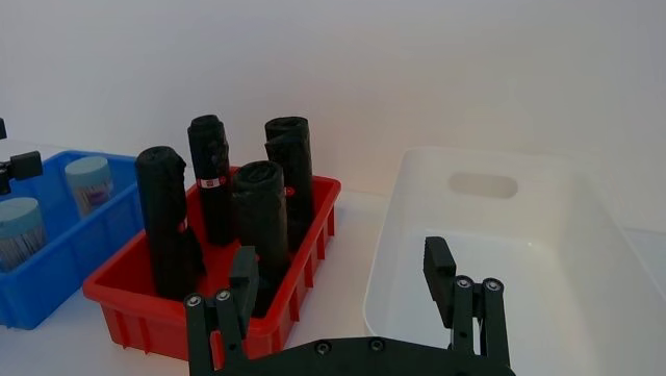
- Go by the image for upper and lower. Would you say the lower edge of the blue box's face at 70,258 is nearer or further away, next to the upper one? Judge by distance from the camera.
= Further away
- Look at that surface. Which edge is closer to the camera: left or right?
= Left
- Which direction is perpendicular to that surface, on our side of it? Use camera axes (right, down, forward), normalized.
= (0.97, 0.19, -0.17)
